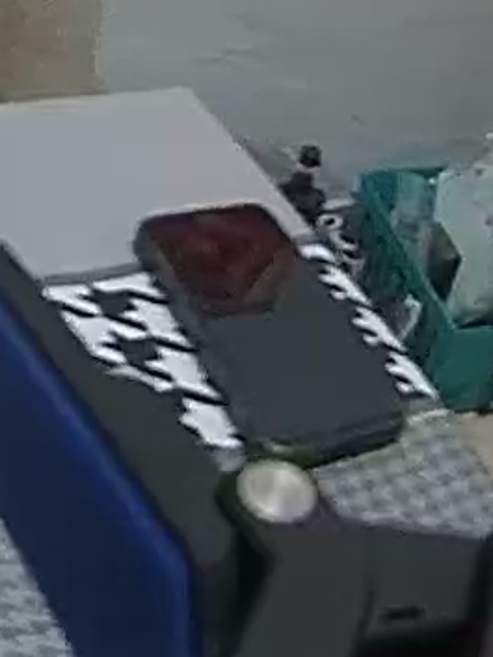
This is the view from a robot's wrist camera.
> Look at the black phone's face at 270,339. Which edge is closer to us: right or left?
the left edge
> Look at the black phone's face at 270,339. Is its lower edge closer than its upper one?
yep
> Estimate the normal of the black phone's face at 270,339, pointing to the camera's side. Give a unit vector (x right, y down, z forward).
(0.22, -0.77, -0.60)
